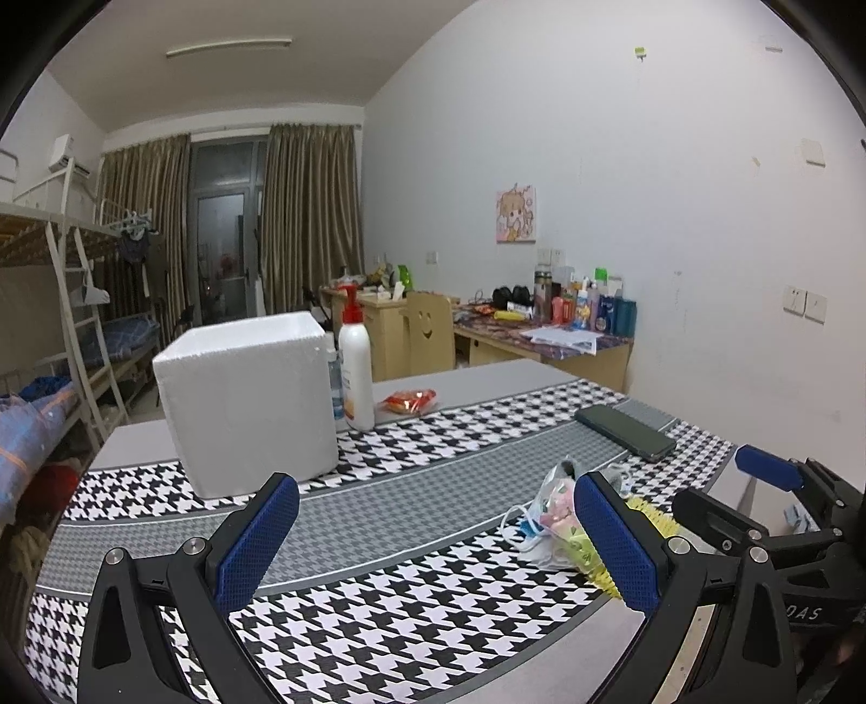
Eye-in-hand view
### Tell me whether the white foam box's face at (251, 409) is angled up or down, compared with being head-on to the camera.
down

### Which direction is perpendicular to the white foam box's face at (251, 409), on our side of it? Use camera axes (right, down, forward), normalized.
(0.46, 0.27, -0.85)

